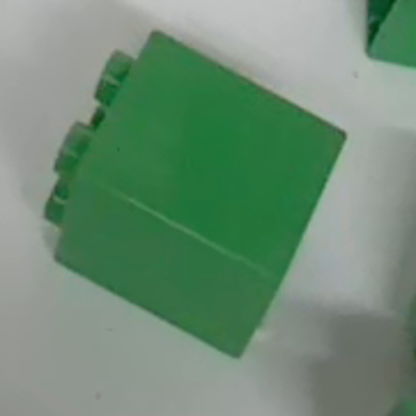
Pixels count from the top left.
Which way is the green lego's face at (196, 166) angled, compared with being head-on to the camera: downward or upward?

upward

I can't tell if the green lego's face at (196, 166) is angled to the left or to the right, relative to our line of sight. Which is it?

to the right

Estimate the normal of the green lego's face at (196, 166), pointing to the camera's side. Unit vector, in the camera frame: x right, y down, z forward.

(0.21, -0.47, -0.86)

